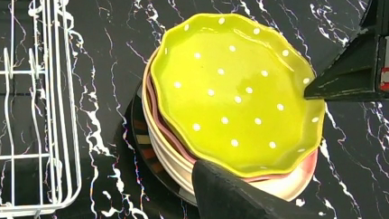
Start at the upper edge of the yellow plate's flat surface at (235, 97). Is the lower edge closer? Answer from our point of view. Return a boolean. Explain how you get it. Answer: Normal (right, down, forward): x=0.38, y=-0.39, z=-0.84
Result: true
